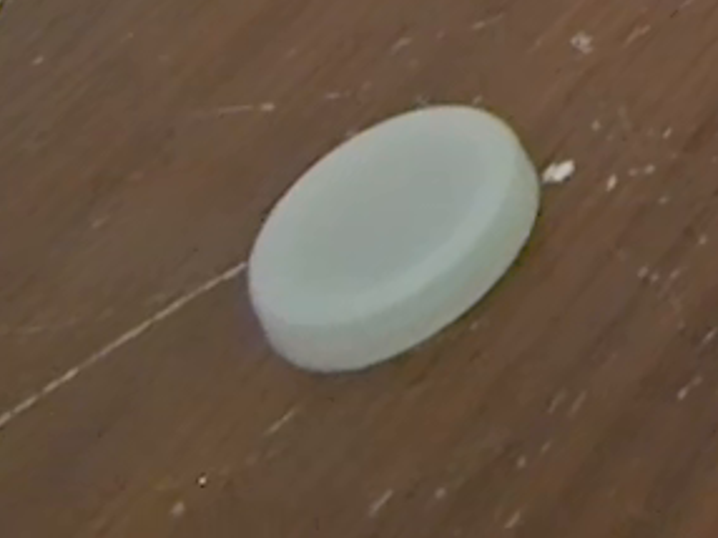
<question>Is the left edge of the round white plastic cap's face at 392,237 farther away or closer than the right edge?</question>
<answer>Farther away.</answer>
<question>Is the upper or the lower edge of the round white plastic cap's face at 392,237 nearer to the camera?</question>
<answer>Lower.</answer>
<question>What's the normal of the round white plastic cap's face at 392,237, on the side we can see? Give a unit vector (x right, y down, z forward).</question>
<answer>(-0.38, -0.63, -0.68)</answer>
